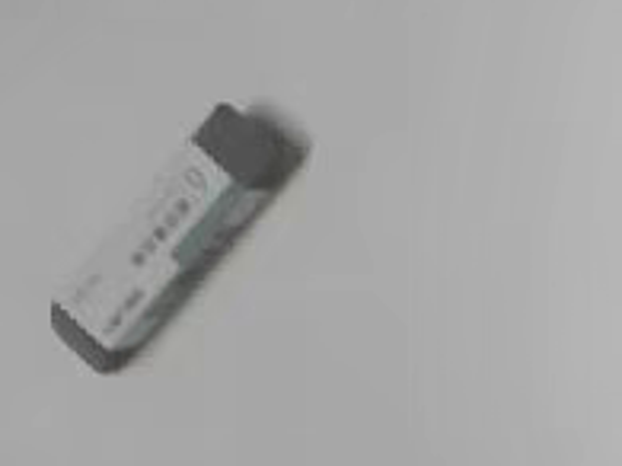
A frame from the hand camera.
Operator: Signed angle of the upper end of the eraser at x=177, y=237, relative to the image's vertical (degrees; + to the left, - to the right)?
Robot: -40
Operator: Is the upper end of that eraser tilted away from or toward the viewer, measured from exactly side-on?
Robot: Toward.
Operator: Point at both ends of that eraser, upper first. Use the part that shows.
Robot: x=273, y=121 and x=77, y=358
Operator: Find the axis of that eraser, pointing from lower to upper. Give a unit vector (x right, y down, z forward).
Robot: x=0.57, y=-0.74, z=-0.36
